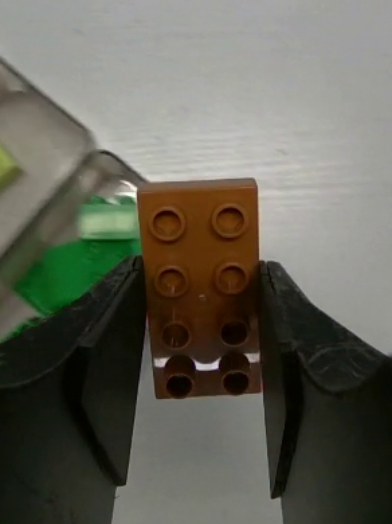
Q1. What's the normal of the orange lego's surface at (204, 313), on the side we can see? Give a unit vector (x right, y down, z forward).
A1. (-0.01, 0.35, -0.94)

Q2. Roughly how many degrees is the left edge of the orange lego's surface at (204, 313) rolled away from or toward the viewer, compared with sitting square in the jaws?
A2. 3 deg toward

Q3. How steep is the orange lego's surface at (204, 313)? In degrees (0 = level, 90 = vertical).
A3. 20 deg

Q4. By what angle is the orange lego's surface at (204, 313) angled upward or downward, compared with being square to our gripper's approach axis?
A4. 36 deg up

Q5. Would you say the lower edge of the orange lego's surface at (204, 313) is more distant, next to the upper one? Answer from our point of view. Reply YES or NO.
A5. YES

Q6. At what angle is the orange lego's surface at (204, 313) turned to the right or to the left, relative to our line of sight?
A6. 0 deg

